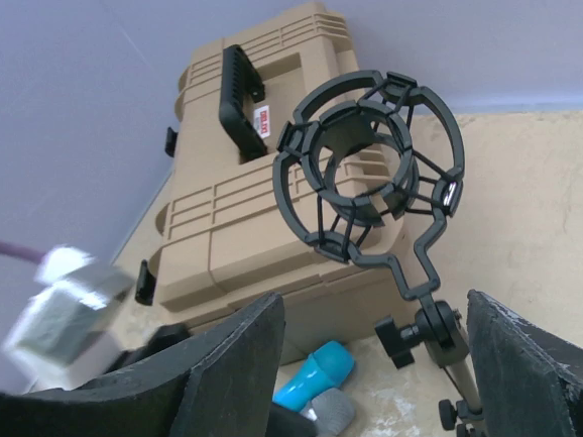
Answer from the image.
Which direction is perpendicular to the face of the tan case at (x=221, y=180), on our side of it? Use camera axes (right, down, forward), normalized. (-0.42, -0.58, -0.69)
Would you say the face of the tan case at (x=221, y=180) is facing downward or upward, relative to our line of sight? Up
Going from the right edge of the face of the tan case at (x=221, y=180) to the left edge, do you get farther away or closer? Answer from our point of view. Farther away
